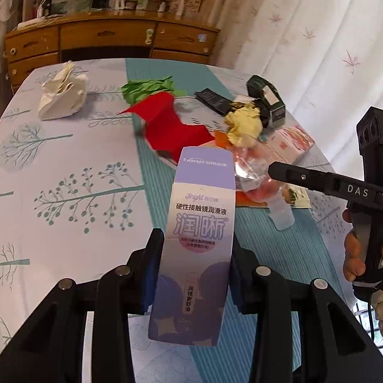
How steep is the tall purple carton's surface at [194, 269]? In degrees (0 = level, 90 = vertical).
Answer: 19°
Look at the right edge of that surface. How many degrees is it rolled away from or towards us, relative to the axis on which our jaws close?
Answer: away from us by 1°
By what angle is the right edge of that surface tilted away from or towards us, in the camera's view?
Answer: away from us by 4°
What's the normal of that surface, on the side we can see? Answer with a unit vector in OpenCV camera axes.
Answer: [0.05, -0.32, -0.95]
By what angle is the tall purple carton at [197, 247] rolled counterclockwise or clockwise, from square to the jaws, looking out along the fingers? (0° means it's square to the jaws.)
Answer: clockwise by 10°
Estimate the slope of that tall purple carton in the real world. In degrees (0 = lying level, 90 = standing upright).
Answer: 15°
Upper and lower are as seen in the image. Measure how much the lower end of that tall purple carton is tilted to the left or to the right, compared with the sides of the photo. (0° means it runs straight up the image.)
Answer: to the left by 8°
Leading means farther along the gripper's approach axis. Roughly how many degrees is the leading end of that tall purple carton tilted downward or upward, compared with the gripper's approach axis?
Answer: upward by 53°
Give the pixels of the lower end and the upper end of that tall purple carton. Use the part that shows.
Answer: [182, 345] and [209, 146]
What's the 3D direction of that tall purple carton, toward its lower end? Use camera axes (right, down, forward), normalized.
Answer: [-0.13, 0.93, -0.34]
